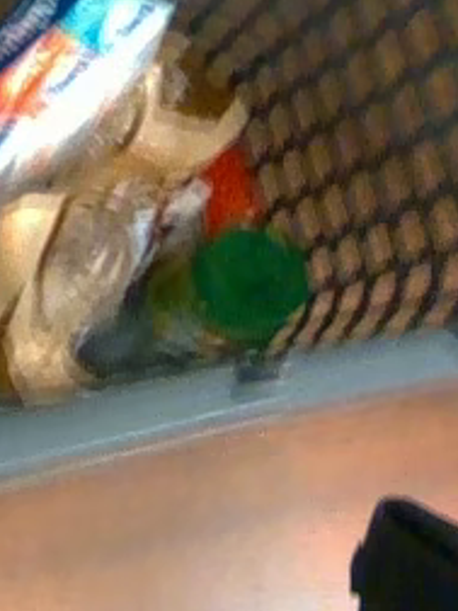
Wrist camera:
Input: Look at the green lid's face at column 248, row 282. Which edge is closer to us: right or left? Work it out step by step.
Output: Normal (right, down, forward): [0.46, -0.31, -0.83]
Result: the left edge
